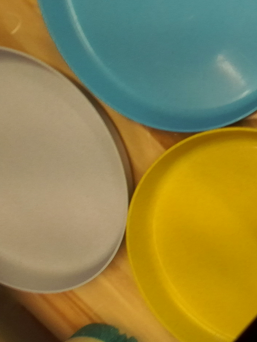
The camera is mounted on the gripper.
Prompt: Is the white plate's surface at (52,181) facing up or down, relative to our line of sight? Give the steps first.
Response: Normal (right, down, forward): x=-0.60, y=0.27, z=-0.76
Result: Down.

